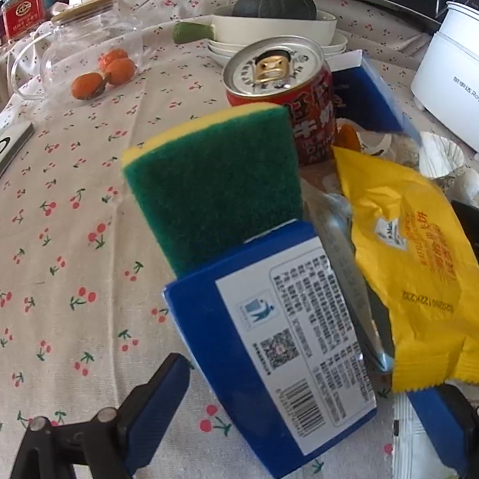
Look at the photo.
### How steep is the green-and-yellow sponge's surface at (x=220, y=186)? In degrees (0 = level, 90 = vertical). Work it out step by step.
Normal (right, down, forward): [0.31, 0.34, -0.89]
Up: [0.02, -0.53, -0.85]
Result: 55°

